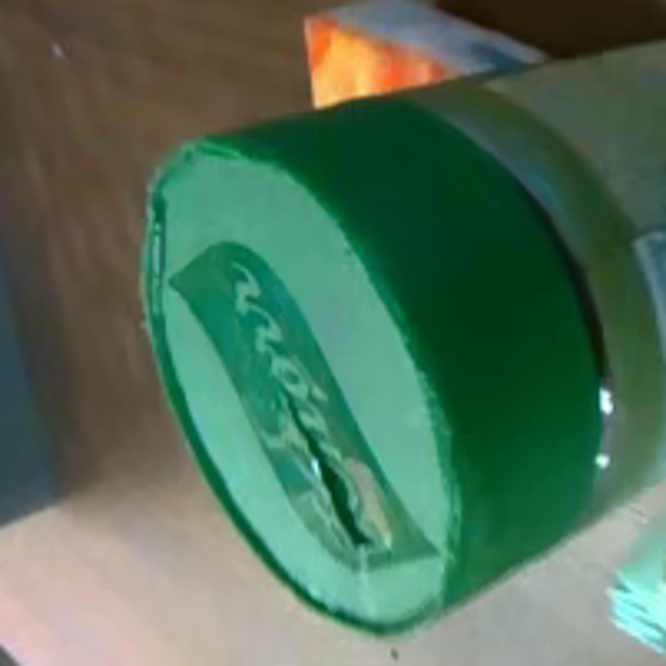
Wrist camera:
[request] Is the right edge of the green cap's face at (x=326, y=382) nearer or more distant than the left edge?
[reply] Nearer.
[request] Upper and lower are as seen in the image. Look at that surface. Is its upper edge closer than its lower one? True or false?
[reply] True.
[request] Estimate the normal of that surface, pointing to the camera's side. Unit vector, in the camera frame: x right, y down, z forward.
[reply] x=-0.81, y=0.33, z=-0.50
